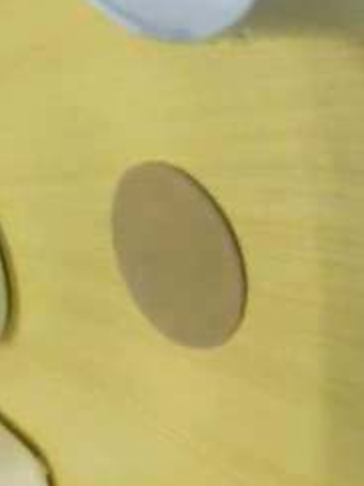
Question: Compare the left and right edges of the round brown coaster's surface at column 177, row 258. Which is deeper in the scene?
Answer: the left edge

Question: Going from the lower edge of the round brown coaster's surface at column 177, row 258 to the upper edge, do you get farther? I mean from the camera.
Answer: no

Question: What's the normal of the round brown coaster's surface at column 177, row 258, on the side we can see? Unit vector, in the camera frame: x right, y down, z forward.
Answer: [-0.75, 0.19, -0.63]

